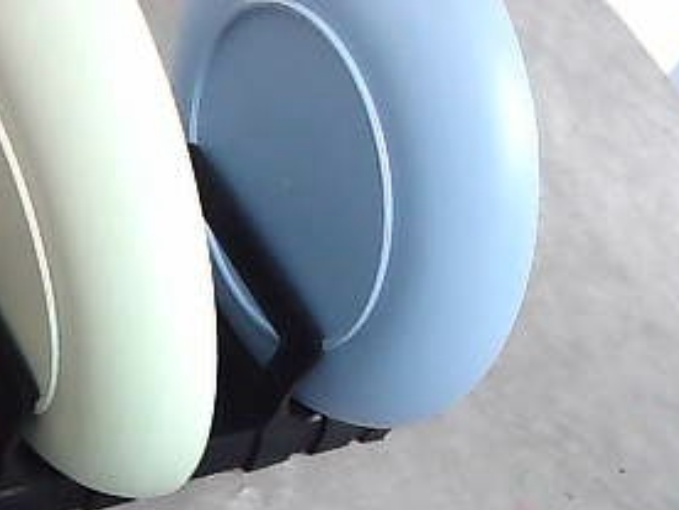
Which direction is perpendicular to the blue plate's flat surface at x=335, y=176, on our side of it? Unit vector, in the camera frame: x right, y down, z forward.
x=-0.80, y=0.25, z=-0.54
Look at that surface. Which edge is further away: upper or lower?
Lower.
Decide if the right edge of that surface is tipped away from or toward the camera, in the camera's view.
Toward.
